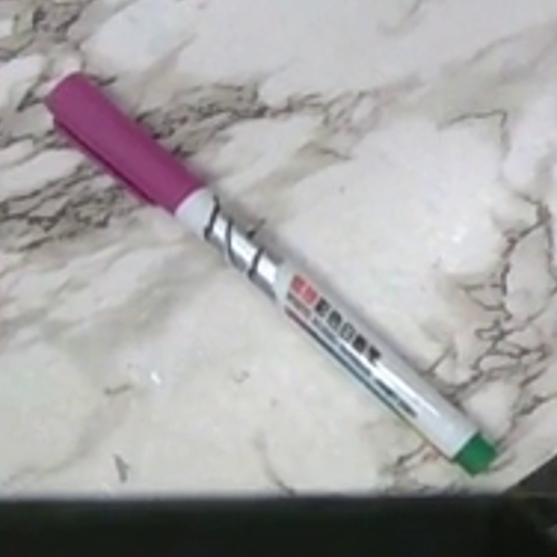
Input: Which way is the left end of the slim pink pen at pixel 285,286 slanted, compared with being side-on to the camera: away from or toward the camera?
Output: away from the camera
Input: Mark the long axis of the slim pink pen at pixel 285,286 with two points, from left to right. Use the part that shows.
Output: 56,88 and 490,463
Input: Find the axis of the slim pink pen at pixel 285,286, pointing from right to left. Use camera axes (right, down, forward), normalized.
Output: [-0.70, -0.68, 0.22]
